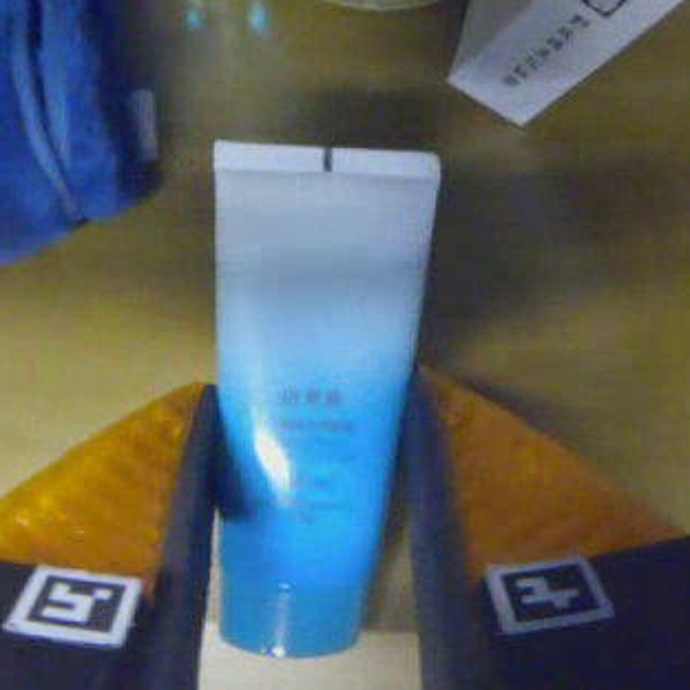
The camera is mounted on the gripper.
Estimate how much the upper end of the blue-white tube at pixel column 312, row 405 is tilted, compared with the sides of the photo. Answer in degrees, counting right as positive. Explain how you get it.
Ends: upper column 332, row 147; lower column 290, row 656
Result: 5
